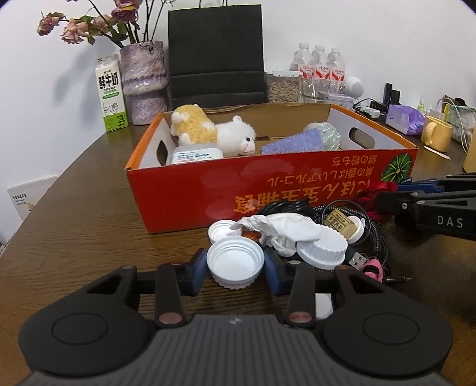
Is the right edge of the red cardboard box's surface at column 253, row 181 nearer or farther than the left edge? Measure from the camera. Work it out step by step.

Normal (right, down, forward): (0.18, 0.57, -0.80)
Result: Farther

